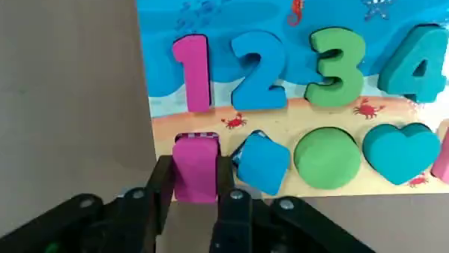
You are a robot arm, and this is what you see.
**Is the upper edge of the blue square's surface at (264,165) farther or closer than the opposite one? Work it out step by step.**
Normal (right, down, forward): (0.00, 0.37, -0.93)
Result: closer

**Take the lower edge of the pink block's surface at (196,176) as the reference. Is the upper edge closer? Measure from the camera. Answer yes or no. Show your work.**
Normal (right, down, forward): (0.05, 0.34, -0.94)
Result: yes

